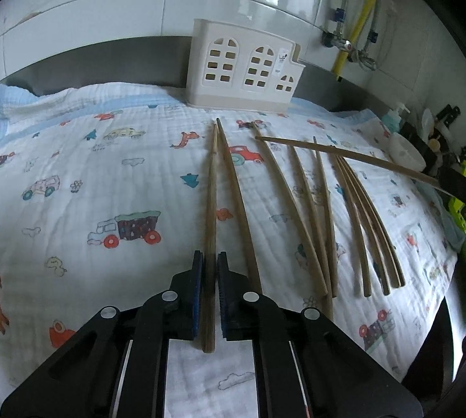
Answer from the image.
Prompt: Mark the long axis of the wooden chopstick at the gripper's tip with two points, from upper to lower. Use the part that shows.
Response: <214, 123> and <206, 353>

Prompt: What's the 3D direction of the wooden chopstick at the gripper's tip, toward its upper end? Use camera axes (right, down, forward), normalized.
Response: (-0.04, -0.79, 0.61)

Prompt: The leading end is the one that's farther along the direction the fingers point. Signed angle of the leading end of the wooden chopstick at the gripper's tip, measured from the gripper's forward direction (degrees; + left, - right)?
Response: -2

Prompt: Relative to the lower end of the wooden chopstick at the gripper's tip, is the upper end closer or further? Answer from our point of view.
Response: Further

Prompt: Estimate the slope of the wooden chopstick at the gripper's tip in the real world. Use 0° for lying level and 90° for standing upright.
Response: 1 degree

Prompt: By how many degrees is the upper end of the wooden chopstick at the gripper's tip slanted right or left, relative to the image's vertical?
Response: Right by 2 degrees

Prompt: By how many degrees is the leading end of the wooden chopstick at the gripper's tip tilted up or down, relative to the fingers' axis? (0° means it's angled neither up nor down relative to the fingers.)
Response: Up by 37 degrees

